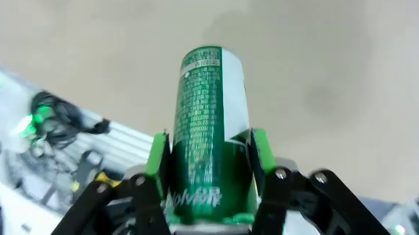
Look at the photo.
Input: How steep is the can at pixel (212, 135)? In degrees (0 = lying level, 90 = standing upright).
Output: 68 deg
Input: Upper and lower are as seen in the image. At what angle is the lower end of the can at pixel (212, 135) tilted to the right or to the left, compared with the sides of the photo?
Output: 0 deg
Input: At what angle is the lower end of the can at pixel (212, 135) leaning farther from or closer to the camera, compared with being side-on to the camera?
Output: 34 deg closer to the camera
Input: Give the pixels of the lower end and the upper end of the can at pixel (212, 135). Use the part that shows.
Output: (213, 224) and (211, 46)
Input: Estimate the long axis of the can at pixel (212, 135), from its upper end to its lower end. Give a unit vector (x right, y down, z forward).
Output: [0.00, 0.84, -0.55]
